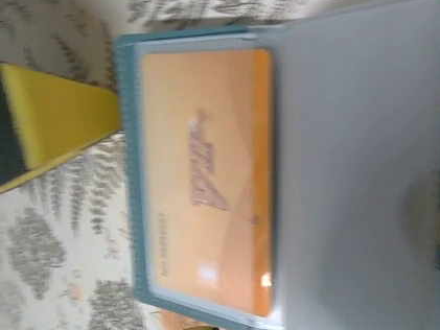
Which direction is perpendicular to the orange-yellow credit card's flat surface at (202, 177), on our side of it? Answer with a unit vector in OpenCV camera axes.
(-0.70, 0.11, -0.70)
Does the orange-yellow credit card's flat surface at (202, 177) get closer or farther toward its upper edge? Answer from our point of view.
Closer
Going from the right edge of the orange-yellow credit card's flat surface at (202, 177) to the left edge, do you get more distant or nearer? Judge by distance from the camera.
More distant
